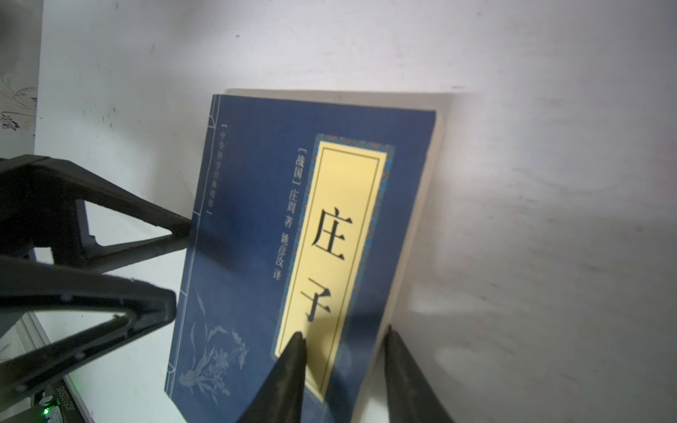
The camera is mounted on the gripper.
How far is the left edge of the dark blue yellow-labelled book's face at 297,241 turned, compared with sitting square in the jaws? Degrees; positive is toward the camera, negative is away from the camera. -32
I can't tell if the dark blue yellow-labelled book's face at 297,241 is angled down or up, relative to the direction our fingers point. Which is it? Up.
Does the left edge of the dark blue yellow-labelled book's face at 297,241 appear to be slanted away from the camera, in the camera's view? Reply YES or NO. YES
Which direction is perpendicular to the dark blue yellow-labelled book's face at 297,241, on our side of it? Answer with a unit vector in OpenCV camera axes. [-0.52, -0.02, -0.85]
